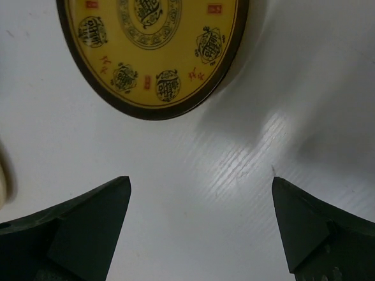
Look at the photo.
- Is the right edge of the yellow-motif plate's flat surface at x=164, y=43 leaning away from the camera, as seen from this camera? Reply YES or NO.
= NO
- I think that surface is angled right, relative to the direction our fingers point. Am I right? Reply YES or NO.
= NO
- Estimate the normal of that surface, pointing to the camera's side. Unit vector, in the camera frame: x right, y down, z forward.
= x=-0.51, y=0.22, z=-0.83
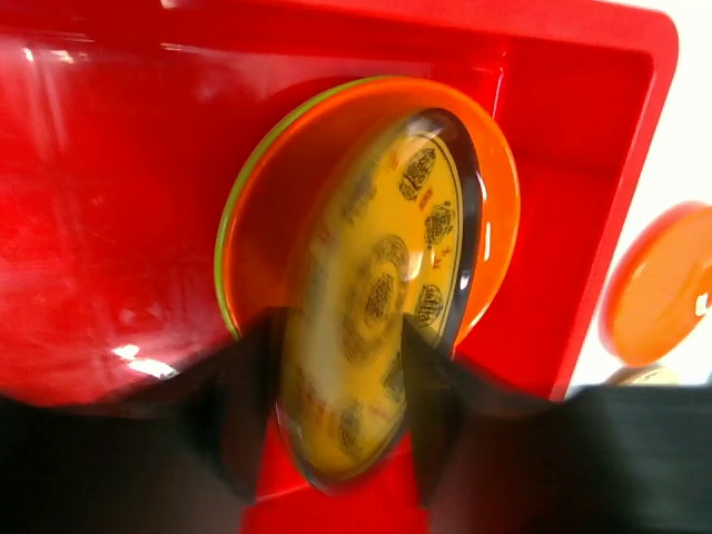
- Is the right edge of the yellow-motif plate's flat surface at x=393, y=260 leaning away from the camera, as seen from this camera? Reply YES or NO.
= YES
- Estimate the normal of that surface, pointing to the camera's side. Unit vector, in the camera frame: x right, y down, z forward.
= x=0.74, y=0.17, z=-0.65
